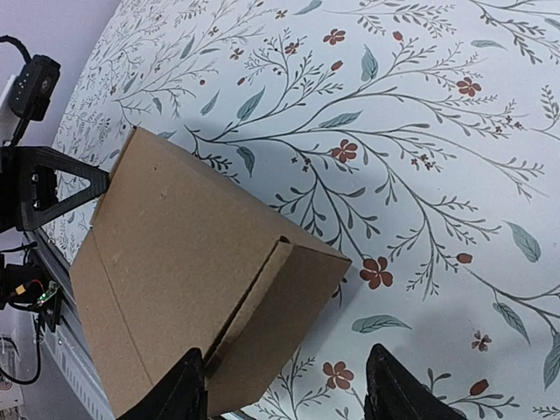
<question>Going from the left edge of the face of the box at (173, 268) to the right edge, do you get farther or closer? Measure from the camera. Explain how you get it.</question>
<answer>Normal (right, down, forward): [-0.56, -0.32, -0.77]
Result: closer</answer>
